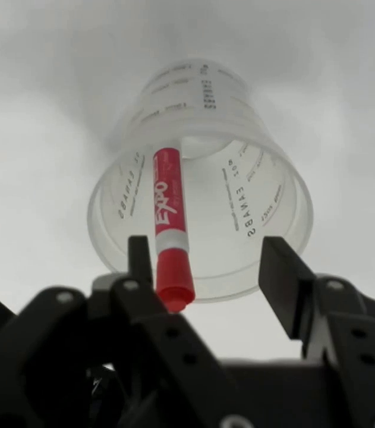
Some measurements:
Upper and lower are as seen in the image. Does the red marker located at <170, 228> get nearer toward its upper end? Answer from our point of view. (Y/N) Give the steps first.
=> Ends: upper <165, 146>; lower <176, 312>
Axis, lower to upper (right, down, forward): (-0.08, -0.69, 0.72)
Result: N
